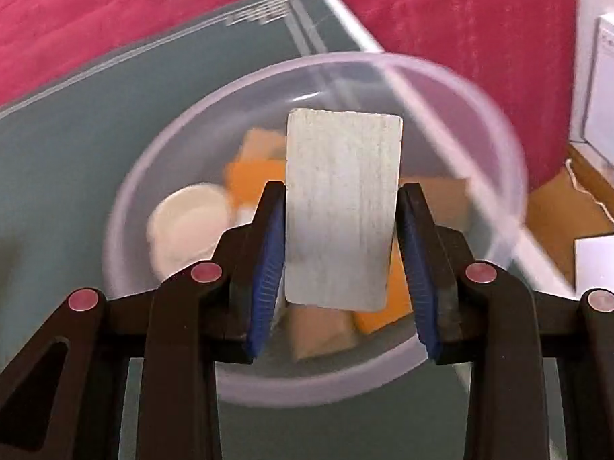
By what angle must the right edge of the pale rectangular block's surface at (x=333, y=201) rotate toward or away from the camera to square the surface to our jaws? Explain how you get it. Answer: Normal (right, down, forward): (-0.19, 0.37, -0.91)
Line between the fingertips: (1.00, 0.02, -0.08)
Result: turn it 7° away from the camera
